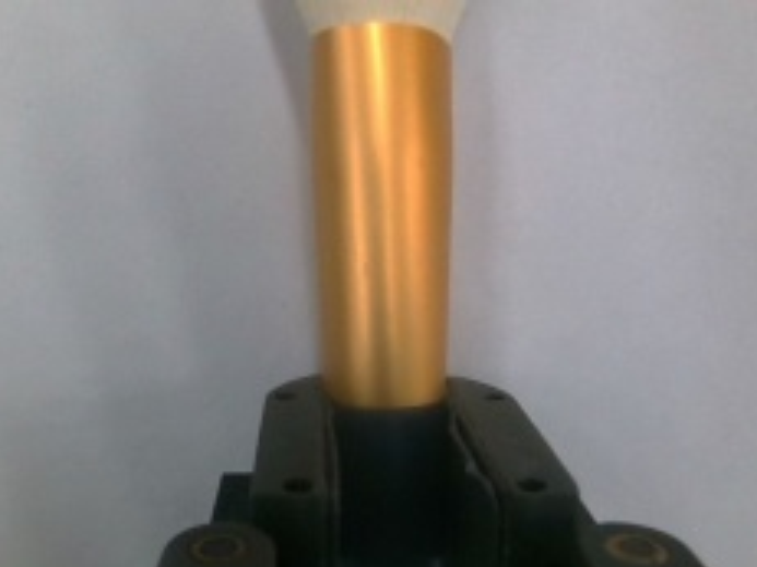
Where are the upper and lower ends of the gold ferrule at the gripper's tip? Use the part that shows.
383,25 and 386,408
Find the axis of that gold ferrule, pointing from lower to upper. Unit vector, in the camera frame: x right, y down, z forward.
x=-0.01, y=-1.00, z=0.01
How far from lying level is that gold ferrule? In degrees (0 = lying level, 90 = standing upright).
1 deg.
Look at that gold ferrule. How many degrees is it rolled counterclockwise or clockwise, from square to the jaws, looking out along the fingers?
Counterclockwise by 1 deg.
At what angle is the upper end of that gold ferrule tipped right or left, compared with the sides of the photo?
0 deg.
